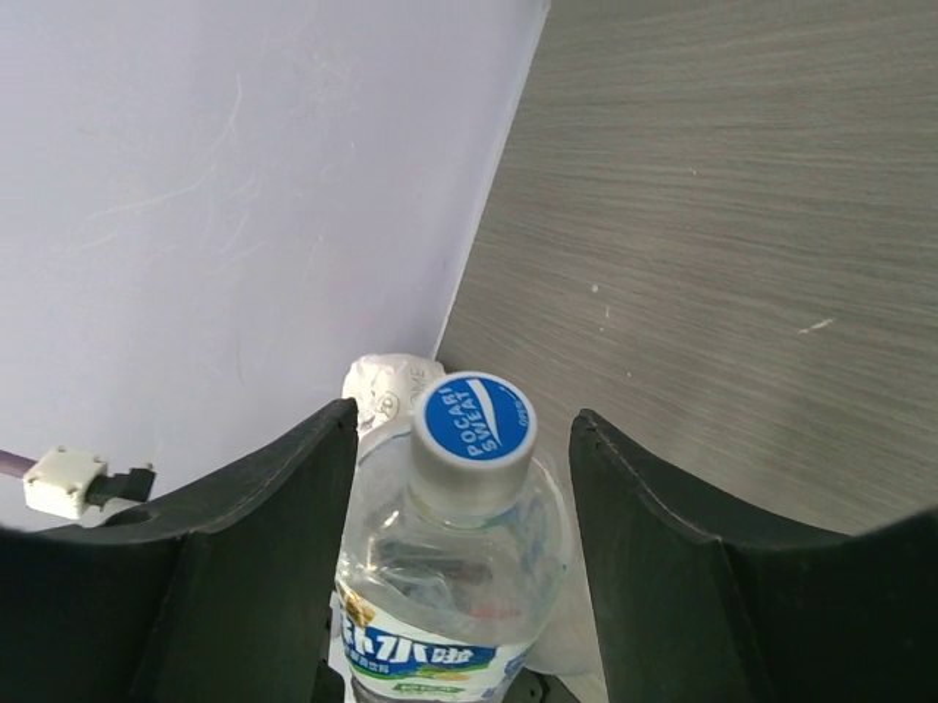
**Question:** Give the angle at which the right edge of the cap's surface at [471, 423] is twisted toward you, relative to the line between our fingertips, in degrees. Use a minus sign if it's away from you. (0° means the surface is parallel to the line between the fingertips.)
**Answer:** -7

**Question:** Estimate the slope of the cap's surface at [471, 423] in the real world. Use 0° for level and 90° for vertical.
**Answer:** 61°

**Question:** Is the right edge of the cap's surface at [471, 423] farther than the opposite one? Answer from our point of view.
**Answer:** yes

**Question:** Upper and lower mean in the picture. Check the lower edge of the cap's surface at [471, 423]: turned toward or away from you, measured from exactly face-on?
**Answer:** toward

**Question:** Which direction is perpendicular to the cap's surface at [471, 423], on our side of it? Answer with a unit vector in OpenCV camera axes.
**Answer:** x=0.12, y=-0.63, z=-0.77

